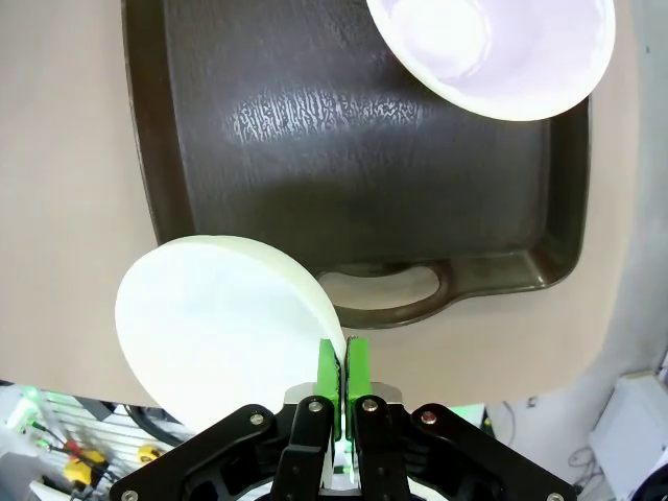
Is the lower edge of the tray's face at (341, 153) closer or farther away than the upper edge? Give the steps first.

Normal (right, down, forward): (-0.05, 0.39, -0.92)
Result: Farther away

